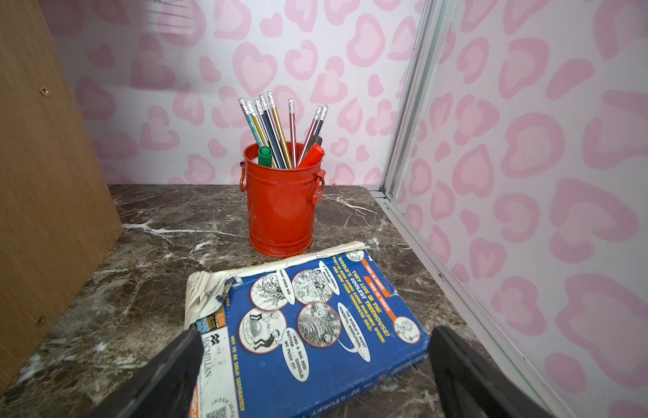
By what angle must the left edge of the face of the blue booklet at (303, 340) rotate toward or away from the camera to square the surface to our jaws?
Turn it 7° away from the camera
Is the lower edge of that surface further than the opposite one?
No
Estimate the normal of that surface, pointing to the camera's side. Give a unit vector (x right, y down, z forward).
(0.15, -0.81, -0.56)
